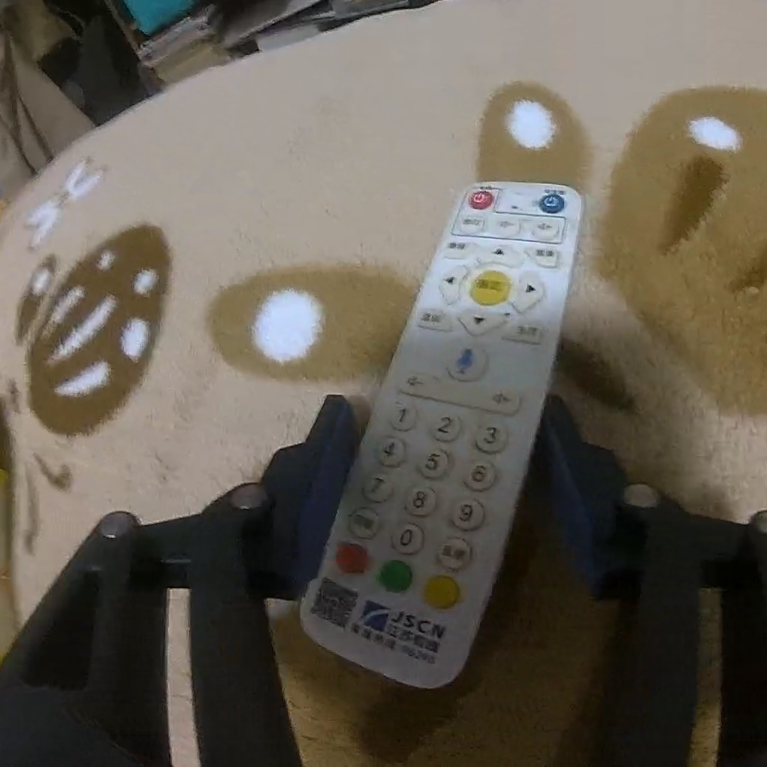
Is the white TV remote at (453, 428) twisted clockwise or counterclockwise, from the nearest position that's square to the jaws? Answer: CW
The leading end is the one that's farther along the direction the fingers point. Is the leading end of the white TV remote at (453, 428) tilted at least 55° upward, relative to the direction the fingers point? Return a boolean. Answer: false
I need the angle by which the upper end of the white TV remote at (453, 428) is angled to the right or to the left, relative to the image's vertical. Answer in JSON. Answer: {"direction": "right", "degrees": 17}
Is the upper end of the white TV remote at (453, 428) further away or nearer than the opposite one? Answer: further away
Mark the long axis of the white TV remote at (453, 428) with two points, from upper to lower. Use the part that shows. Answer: (522, 175) and (373, 674)
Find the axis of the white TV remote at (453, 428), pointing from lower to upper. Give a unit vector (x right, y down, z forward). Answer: (0.33, -0.91, 0.26)
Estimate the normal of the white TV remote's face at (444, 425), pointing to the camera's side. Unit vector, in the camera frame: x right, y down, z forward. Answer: (-0.35, -0.37, -0.86)
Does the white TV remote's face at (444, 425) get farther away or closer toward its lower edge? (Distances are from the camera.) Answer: closer
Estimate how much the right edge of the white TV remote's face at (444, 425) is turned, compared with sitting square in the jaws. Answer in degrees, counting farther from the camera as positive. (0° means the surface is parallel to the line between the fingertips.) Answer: -14
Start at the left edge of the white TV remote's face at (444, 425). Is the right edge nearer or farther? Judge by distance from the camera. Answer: nearer
